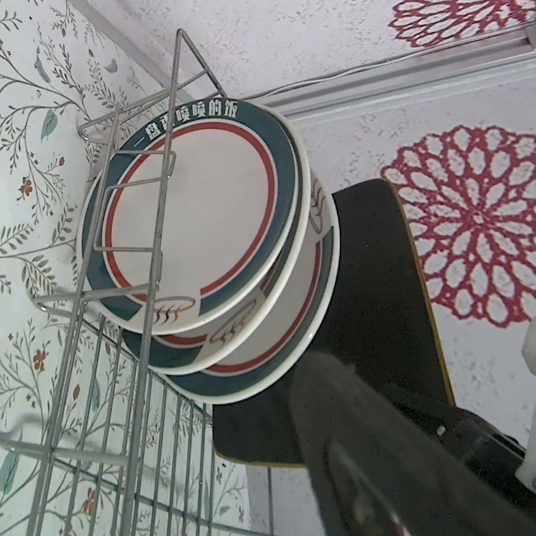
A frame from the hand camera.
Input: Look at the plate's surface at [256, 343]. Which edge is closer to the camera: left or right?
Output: the right edge
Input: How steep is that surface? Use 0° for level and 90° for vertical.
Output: 69 degrees
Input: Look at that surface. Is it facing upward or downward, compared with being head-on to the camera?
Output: upward
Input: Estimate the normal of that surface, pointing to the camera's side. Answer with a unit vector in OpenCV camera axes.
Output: [-0.63, -0.46, -0.62]
